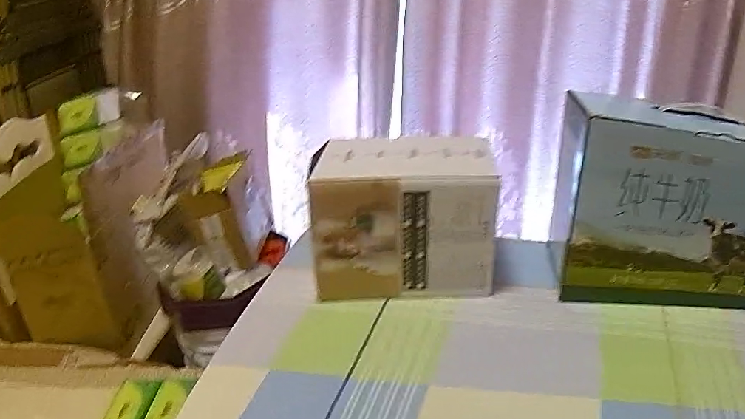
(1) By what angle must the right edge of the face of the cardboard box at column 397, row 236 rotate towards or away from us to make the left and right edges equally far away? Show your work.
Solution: Normal (right, down, forward): x=-0.07, y=0.39, z=-0.92
Result: Turn it 1 degree away from us.
